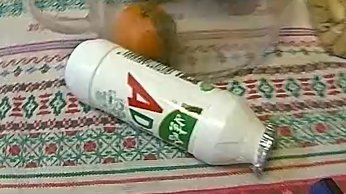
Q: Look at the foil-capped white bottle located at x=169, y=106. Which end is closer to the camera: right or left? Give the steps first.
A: Ends: left x=69, y=55; right x=269, y=156
Axis, right to left (right, down, forward): (-0.87, -0.43, 0.23)
Result: The right end
